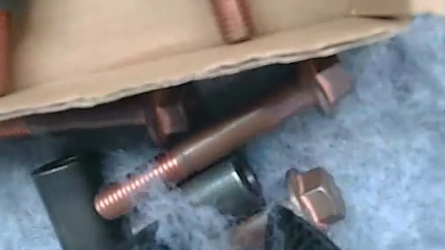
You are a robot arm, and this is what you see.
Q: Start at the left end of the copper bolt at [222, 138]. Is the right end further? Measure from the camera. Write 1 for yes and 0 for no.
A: 0
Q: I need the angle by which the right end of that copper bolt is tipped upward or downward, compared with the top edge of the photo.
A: 29° up
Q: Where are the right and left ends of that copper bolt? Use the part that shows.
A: [345, 69] and [96, 209]
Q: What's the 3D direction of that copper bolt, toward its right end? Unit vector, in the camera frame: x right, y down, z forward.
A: x=0.83, y=-0.48, z=-0.28
